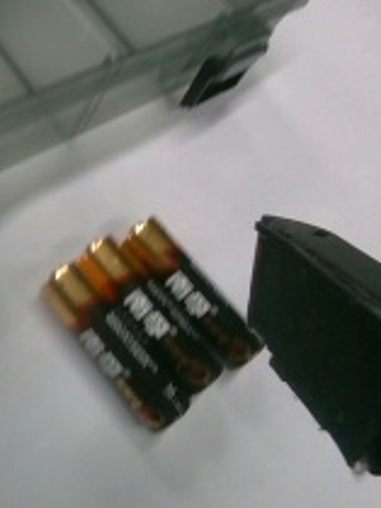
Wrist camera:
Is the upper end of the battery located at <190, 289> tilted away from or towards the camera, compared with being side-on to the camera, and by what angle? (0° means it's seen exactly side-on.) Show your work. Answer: Ends: upper <135, 226>; lower <250, 359>
Axis, lower to upper (right, down, forward): x=-0.64, y=-0.76, z=-0.03
Result: Towards the camera by 5 degrees.
